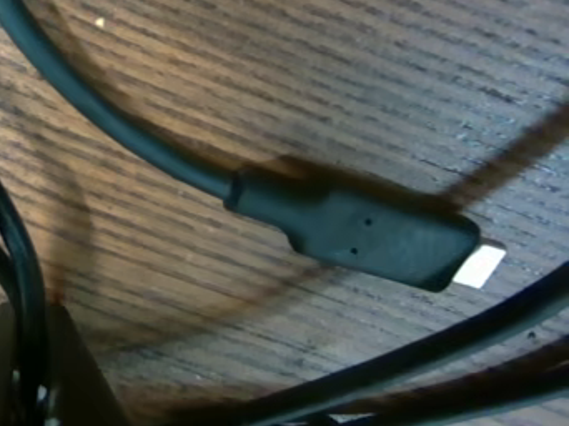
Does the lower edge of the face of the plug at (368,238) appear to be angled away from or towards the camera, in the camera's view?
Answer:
Away.
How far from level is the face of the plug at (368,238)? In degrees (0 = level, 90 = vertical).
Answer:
1°.
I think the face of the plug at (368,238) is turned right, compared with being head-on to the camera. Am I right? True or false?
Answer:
True.
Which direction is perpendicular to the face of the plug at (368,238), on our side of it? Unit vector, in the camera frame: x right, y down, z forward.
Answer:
[0.27, 0.50, -0.83]
